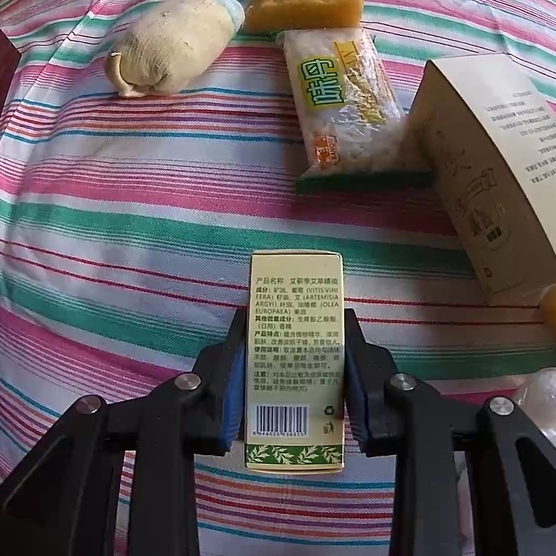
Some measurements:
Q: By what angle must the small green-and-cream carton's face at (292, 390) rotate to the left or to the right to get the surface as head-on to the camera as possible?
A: turn it right by 3°
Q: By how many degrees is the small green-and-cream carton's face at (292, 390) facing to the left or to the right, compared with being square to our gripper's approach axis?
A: left by 4°
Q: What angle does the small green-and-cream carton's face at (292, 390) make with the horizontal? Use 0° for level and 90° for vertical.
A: 2°
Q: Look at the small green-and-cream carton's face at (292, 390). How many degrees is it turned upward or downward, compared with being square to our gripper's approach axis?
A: up by 34°
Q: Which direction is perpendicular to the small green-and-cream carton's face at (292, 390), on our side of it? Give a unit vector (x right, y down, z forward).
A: (-0.09, -0.19, -0.98)
